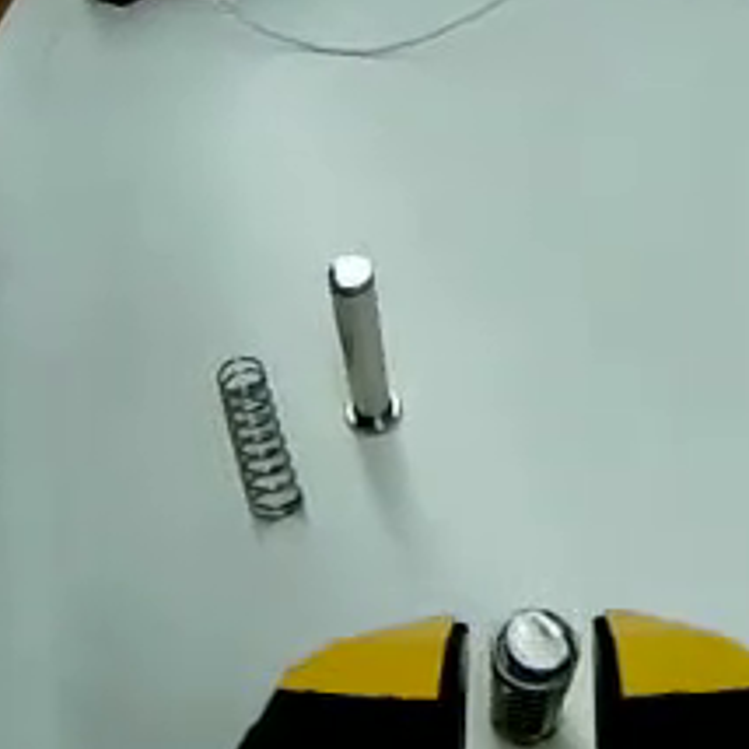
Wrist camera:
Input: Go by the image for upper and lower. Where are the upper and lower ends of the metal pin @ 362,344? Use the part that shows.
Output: 348,256 and 378,432
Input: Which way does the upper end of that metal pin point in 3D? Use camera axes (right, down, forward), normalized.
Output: x=-0.10, y=-0.63, z=-0.77
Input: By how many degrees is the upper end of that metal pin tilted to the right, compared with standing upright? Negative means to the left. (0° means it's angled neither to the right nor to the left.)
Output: 0
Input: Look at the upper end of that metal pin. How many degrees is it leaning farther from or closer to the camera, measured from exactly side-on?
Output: closer to the camera by 49 degrees
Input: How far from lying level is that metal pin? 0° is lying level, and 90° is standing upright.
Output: 89 degrees
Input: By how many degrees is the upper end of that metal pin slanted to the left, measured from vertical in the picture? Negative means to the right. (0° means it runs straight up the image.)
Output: 10
